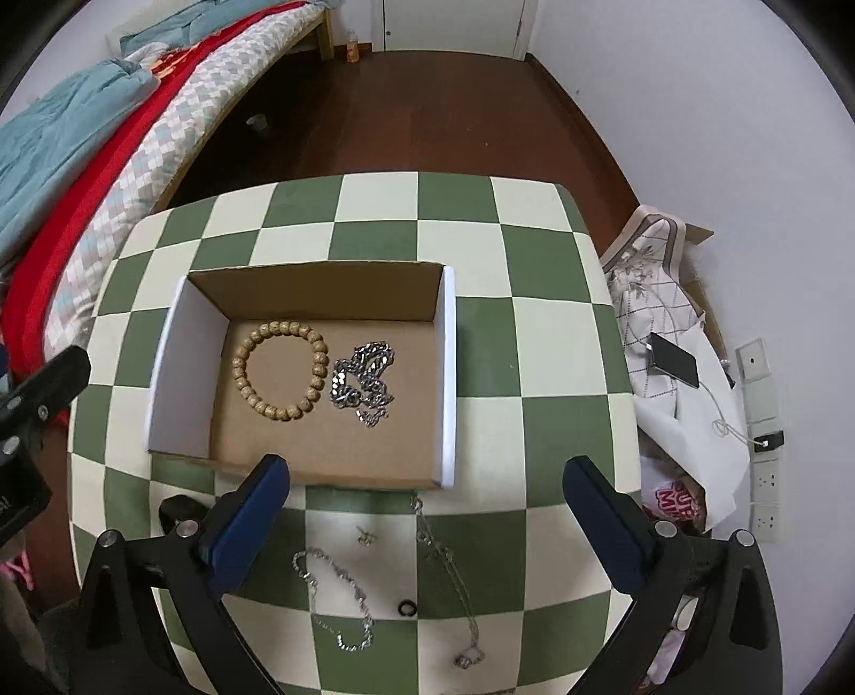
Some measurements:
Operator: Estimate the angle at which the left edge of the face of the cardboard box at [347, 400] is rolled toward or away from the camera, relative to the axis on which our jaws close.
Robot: Toward by 2°
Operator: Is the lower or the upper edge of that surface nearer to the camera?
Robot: Lower
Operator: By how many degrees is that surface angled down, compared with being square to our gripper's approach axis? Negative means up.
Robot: -33
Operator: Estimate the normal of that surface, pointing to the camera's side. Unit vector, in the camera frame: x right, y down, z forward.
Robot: x=0.05, y=-0.35, z=-0.94
